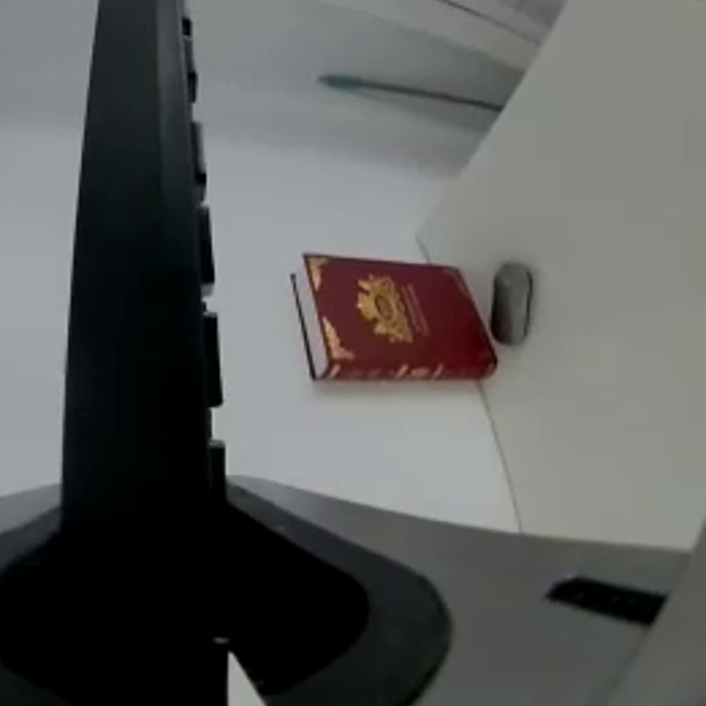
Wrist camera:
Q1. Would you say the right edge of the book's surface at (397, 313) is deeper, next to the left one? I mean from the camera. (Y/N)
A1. Y

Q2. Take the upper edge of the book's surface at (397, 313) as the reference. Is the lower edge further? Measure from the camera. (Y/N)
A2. N

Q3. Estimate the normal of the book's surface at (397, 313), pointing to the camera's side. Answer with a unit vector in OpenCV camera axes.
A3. x=0.44, y=-0.40, z=-0.80

